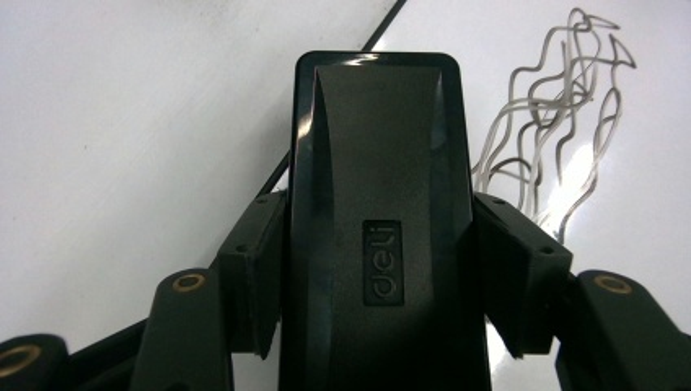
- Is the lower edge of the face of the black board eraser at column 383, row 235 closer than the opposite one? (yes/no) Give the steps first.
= Normal (right, down, forward): x=0.04, y=-0.29, z=-0.95
Result: yes
